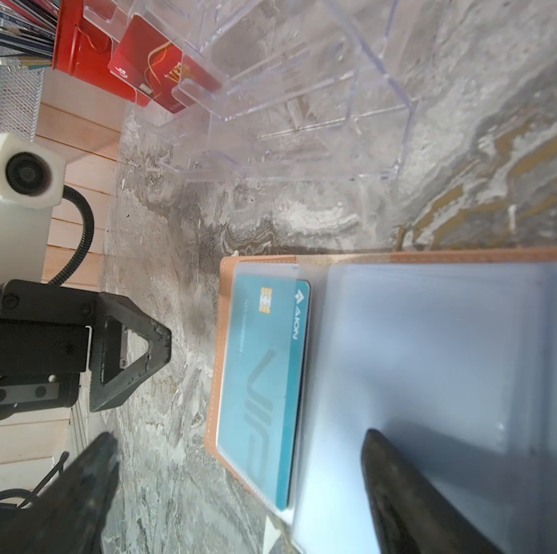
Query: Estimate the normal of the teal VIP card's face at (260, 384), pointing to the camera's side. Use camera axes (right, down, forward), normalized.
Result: [-0.76, -0.10, -0.64]
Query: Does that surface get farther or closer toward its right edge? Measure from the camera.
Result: closer
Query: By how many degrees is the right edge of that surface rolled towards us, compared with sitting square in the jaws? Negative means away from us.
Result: 56
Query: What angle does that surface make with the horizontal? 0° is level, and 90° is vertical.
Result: 1 deg
